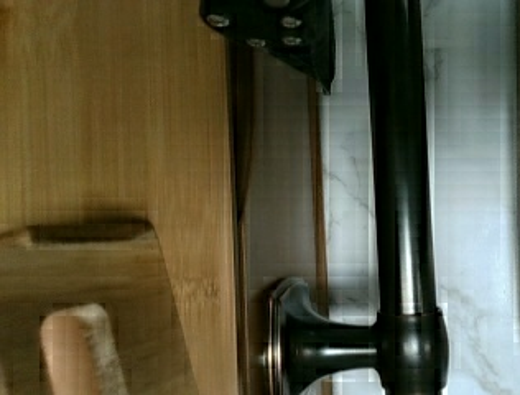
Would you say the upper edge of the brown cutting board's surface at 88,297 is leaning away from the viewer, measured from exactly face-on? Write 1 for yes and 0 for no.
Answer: 1
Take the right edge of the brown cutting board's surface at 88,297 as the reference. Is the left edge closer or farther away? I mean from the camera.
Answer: Closer.
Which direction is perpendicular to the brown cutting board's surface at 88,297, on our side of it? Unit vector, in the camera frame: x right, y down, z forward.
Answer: x=0.89, y=-0.28, z=-0.35
